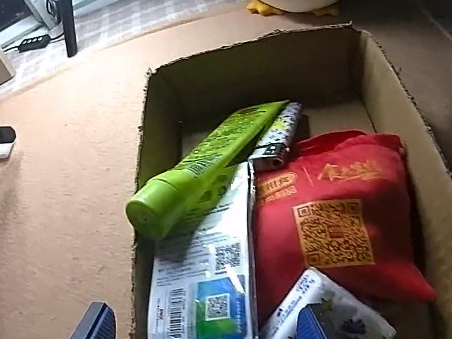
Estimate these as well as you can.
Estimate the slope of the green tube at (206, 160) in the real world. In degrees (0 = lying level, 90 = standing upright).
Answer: 23 degrees
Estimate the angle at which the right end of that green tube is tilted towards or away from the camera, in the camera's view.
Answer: away from the camera by 47 degrees
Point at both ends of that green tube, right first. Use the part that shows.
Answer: (279, 94) and (135, 229)
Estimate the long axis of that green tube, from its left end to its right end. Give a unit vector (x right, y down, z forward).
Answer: x=0.50, y=-0.52, z=0.70
